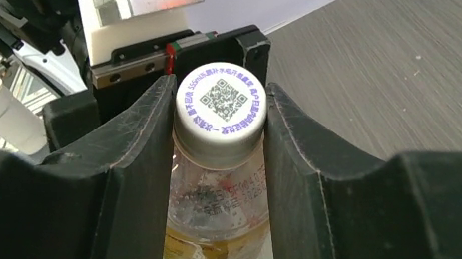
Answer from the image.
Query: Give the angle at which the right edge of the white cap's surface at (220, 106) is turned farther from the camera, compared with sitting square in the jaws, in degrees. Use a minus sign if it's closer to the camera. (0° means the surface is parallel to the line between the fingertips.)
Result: 3
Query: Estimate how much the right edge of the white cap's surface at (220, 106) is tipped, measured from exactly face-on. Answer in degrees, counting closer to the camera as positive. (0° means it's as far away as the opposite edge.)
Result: -3
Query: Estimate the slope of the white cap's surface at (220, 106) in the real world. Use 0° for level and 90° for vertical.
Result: 30 deg
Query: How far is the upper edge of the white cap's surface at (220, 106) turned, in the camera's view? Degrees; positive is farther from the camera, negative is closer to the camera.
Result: 30
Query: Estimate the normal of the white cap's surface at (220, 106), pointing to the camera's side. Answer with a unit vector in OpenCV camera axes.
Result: [0.07, -0.44, -0.89]
